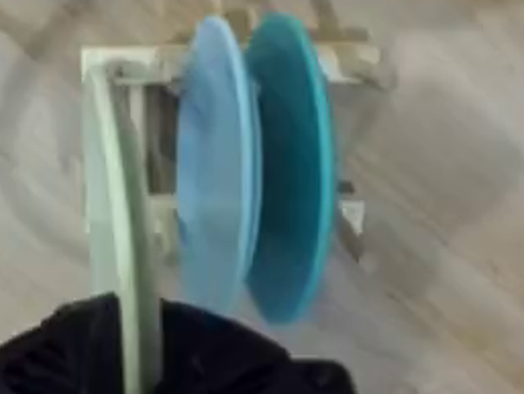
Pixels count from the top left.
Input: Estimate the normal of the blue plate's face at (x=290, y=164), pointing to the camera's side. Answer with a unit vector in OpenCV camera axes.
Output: [-0.93, 0.00, -0.37]
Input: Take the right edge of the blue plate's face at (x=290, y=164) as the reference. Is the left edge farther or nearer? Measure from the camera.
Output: Farther
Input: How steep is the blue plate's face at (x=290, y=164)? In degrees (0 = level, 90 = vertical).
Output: 76 degrees
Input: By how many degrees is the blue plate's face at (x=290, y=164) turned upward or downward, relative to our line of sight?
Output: 1 degree up
